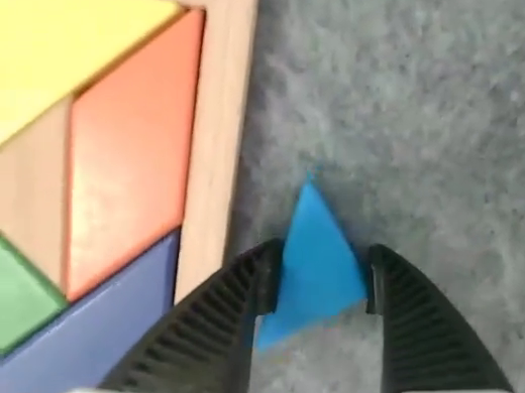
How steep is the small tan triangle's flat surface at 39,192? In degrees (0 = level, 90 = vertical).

3°

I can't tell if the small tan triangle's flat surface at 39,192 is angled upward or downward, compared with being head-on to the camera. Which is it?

down

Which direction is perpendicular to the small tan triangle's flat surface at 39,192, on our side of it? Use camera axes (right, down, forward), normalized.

x=-0.03, y=0.28, z=-0.96

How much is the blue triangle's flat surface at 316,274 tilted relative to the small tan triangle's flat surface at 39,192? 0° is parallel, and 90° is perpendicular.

12°

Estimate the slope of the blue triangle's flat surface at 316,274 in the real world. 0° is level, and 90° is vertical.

9°

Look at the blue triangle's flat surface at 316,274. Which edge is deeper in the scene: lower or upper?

lower

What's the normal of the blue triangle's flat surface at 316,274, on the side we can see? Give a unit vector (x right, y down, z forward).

x=-0.21, y=0.18, z=-0.96

